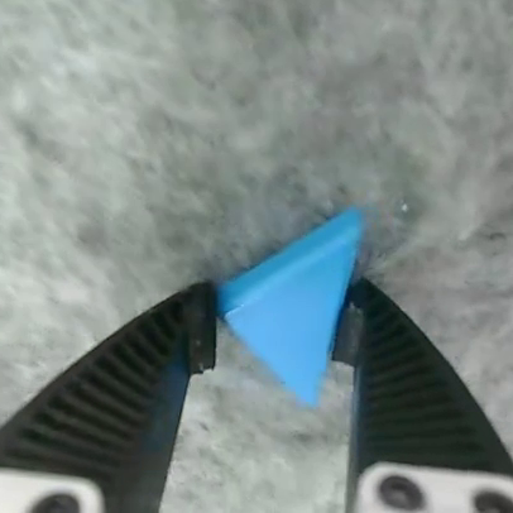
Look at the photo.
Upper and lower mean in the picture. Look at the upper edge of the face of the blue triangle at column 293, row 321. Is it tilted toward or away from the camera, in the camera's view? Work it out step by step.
Normal (right, down, forward): (0.00, 0.52, -0.86)
Result: Toward.

